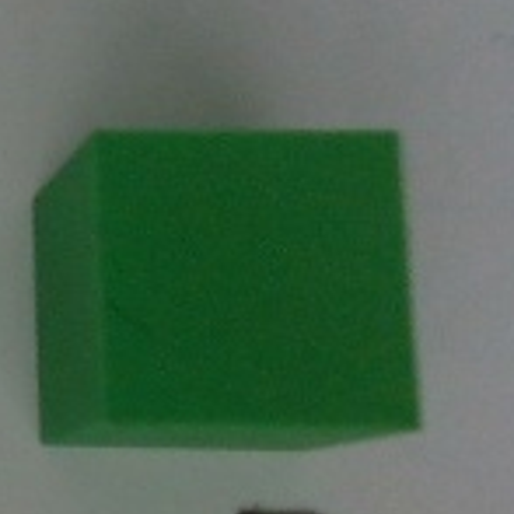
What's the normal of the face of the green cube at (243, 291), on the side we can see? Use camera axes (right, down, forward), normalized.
[0.31, -0.14, -0.94]
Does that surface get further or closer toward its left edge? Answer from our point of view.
Closer.
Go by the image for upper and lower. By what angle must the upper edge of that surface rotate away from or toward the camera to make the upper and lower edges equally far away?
Turn it 7° toward the camera.
